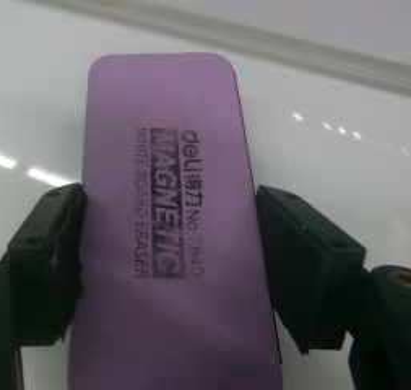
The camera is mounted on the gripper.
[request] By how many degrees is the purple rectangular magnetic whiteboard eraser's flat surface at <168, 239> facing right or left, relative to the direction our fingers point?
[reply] 3 degrees left.
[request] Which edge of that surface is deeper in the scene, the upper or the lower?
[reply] The upper edge.
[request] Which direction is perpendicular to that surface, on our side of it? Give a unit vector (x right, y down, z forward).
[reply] (0.16, -0.38, -0.91)
